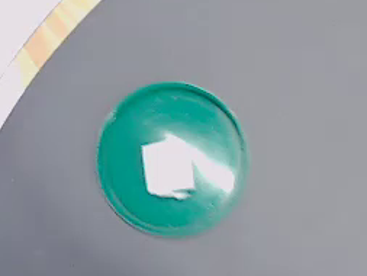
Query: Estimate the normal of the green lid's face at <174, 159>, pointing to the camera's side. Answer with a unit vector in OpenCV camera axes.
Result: x=-0.12, y=-0.27, z=-0.96
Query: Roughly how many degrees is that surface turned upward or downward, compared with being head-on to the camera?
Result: 13° upward.
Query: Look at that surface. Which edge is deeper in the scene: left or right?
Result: The left edge.
